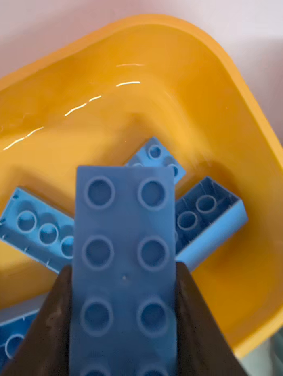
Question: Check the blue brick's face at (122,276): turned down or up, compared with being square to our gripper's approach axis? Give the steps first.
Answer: Normal (right, down, forward): [0.08, 0.03, -1.00]
Fingers: [-0.09, -0.61, 0.78]
Result: Up

